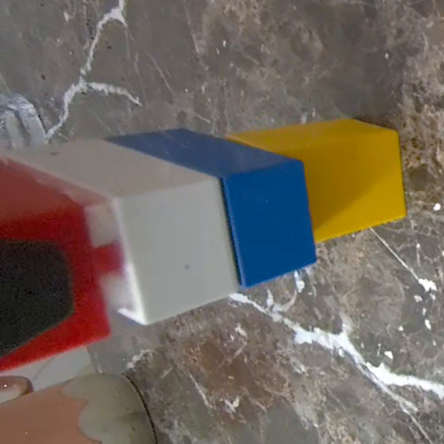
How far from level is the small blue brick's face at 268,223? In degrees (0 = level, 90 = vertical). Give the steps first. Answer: Normal (right, down, forward): (0.36, 0.20, -0.91)
Up: (-0.93, 0.25, -0.28)
Result: 88°
